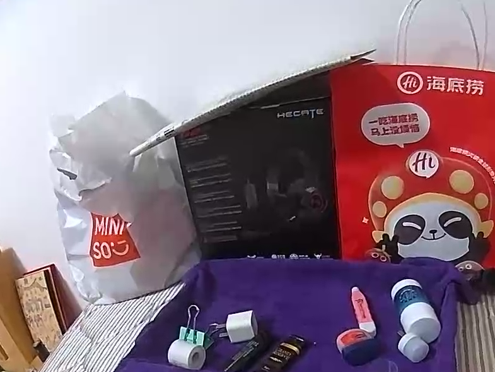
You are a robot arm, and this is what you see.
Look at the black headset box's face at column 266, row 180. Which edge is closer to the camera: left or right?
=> right
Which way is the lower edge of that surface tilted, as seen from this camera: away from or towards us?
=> away
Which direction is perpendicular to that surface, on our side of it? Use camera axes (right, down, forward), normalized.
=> [-0.36, 0.31, -0.88]
